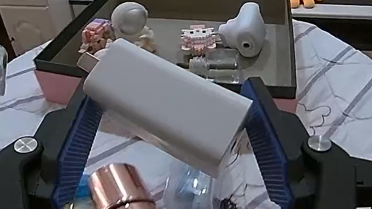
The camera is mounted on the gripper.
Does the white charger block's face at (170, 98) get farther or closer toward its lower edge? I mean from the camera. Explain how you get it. Normal (right, down, forward): x=-0.01, y=-0.43, z=-0.90
Result: closer
